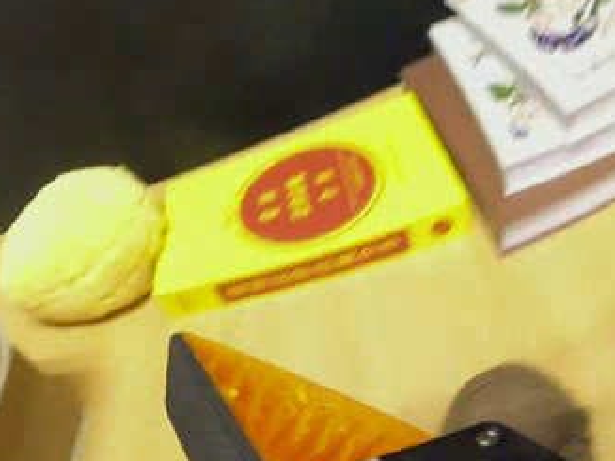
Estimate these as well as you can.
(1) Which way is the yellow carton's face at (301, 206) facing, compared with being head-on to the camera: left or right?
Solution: Left.
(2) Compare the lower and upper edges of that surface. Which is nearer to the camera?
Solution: The lower edge.
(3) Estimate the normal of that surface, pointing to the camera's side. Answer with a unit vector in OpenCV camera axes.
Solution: x=-0.30, y=-0.65, z=-0.69
